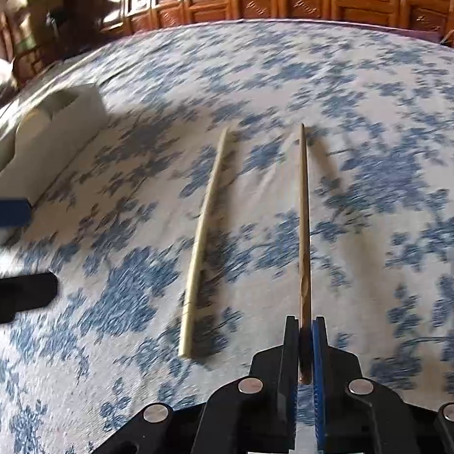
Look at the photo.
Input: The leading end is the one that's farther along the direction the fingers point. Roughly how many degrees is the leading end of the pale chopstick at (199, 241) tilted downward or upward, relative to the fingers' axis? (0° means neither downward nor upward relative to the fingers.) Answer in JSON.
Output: {"direction": "up", "degrees": 40}
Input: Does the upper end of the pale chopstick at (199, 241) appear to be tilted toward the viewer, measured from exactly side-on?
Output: no
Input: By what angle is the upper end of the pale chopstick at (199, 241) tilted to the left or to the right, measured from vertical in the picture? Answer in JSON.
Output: {"direction": "right", "degrees": 11}
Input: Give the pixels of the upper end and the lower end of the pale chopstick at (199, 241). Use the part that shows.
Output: (227, 127) and (183, 358)
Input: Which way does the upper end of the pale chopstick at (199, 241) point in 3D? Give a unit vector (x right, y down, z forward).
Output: [0.11, -0.76, 0.64]
